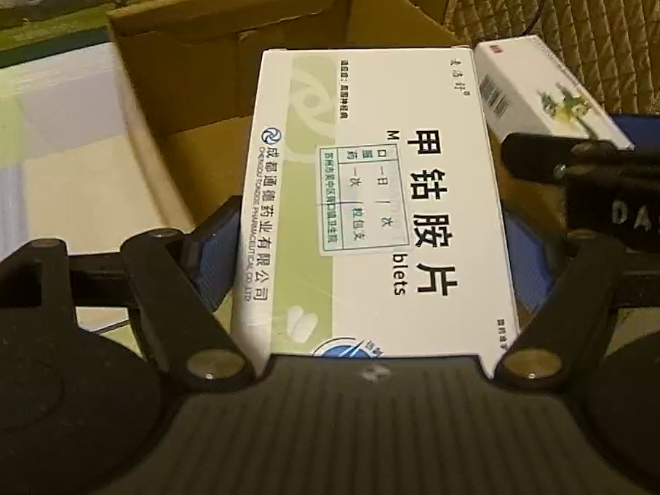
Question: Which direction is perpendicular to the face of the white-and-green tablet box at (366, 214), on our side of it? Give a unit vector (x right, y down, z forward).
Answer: [-0.06, -0.39, -0.92]

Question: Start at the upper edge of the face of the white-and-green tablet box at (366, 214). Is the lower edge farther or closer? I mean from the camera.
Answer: closer

